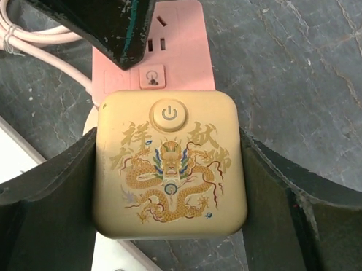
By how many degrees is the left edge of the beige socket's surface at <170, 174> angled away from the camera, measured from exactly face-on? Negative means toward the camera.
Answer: -3
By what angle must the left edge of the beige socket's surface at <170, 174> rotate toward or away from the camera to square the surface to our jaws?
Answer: turn it 4° away from the camera
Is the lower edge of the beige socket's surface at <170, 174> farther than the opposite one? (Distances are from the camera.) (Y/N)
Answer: N
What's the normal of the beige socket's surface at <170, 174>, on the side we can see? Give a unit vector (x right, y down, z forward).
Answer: [0.09, -0.30, -0.95]
